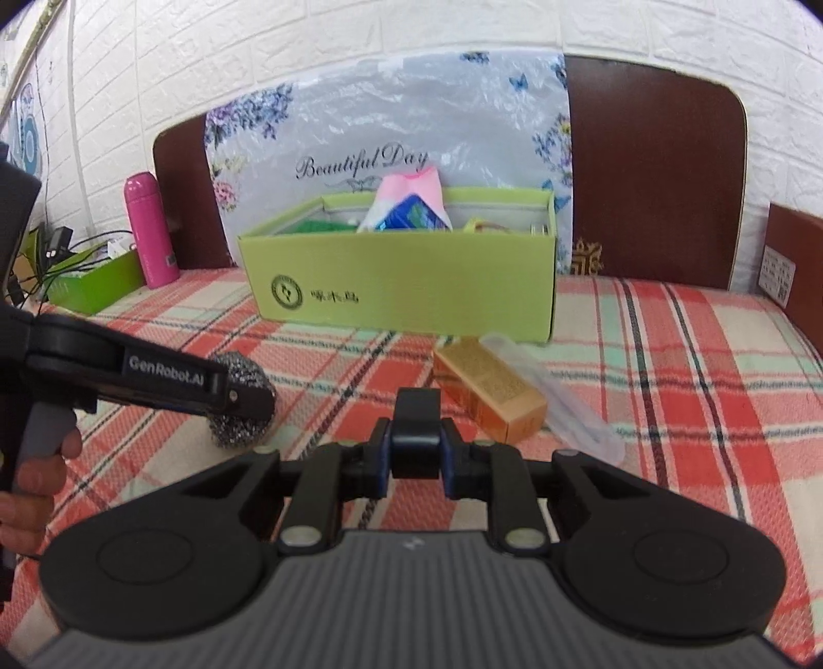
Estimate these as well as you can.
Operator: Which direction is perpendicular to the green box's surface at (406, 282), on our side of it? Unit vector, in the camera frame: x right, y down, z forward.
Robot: x=-0.32, y=0.55, z=-0.77
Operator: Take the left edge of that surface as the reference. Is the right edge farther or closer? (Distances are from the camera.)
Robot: closer
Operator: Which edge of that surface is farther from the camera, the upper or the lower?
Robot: lower
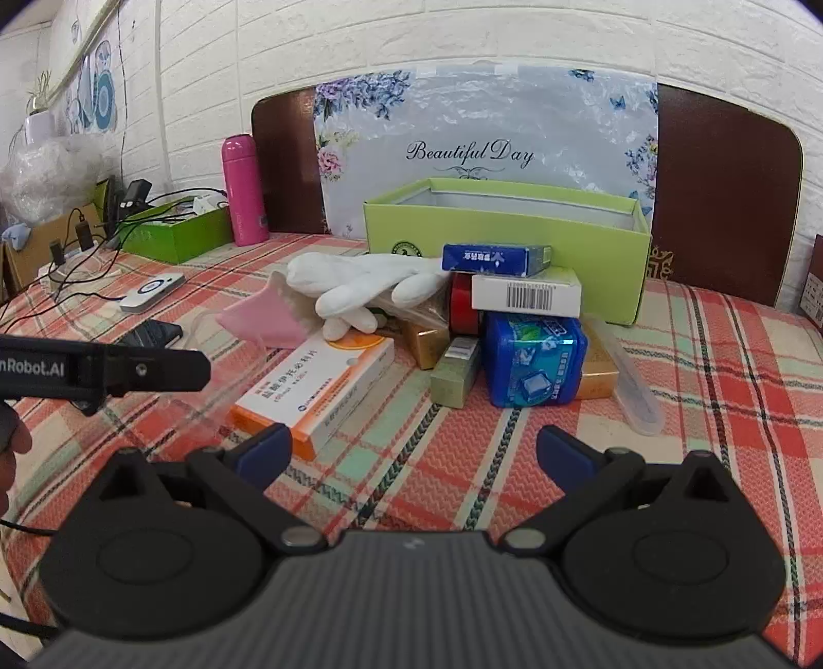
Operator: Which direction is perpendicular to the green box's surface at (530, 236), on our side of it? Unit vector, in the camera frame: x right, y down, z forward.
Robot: x=-0.46, y=0.53, z=-0.72
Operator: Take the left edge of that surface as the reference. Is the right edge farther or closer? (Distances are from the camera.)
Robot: closer
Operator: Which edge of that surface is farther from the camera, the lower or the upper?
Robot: lower
